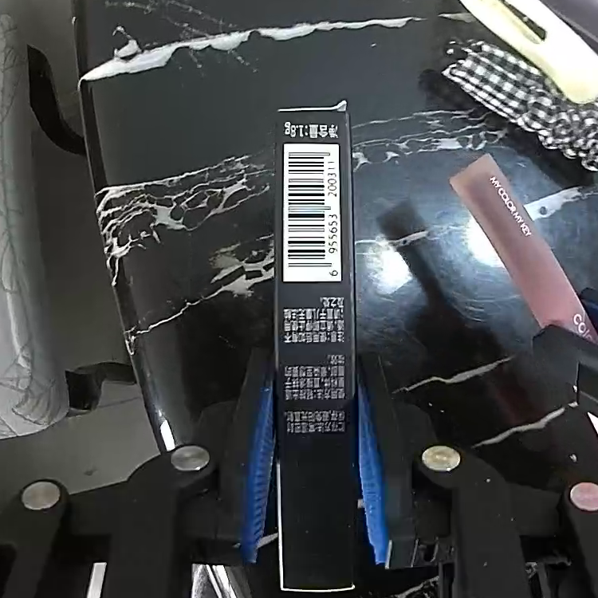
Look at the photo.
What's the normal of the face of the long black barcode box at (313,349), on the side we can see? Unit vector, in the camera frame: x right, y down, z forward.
x=0.02, y=-0.05, z=-1.00

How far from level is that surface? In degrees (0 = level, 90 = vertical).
7°

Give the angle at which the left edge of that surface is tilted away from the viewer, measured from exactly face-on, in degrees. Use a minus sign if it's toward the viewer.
-3

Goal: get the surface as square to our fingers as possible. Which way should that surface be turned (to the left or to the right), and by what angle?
Turn it to the left by 2°

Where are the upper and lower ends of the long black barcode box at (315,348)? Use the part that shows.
(313,102) and (315,591)

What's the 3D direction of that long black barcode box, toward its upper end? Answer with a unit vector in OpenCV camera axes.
x=0.00, y=-1.00, z=0.05

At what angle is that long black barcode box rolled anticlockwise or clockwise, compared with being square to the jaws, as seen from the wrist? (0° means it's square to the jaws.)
Anticlockwise by 1°

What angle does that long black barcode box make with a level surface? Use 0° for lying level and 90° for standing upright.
1°

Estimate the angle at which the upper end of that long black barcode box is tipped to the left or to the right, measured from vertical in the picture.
0°

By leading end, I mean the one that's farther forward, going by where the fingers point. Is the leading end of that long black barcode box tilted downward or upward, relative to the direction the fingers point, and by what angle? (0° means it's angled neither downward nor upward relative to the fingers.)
Upward by 64°

